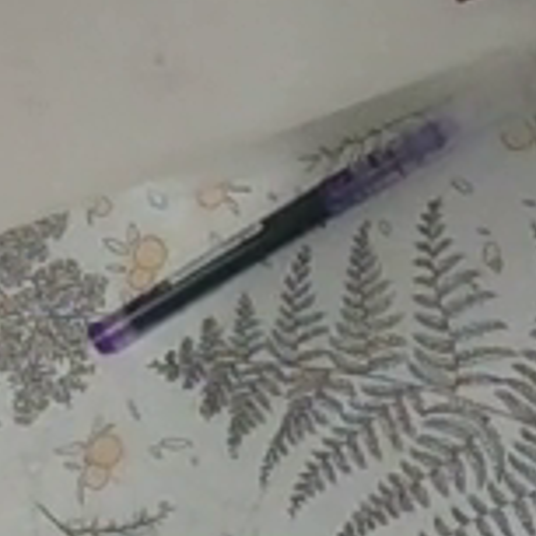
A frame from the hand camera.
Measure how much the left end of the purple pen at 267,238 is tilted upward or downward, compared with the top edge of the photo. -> down by 31 degrees
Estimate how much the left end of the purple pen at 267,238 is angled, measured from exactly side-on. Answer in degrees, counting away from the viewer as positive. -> 7
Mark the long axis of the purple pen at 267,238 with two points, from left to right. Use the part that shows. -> 93,344 and 449,126
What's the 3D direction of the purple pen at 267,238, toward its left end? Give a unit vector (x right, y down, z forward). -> x=-0.86, y=0.50, z=0.12
